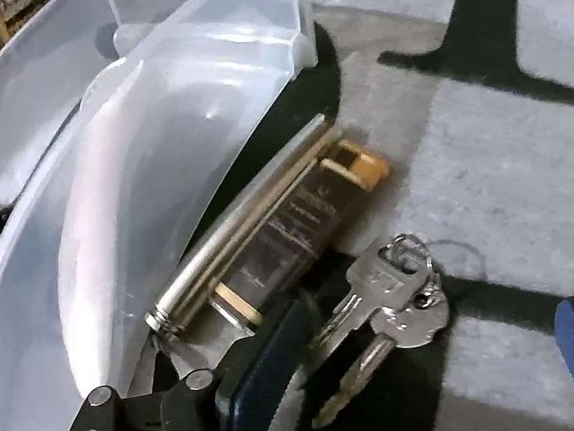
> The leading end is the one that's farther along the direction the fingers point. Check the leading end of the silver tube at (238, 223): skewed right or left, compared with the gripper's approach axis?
right
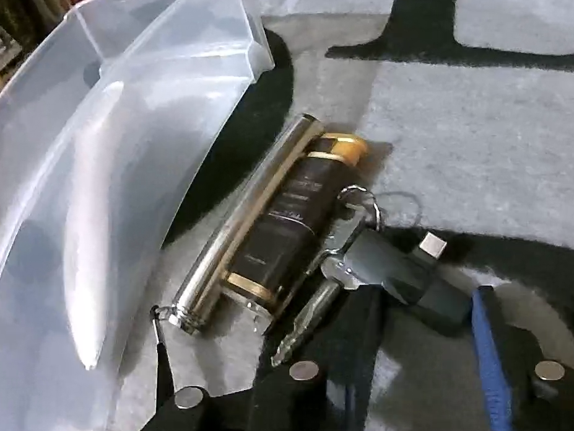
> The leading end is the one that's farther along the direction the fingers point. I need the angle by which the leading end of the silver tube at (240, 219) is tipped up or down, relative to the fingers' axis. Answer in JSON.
{"direction": "up", "degrees": 44}
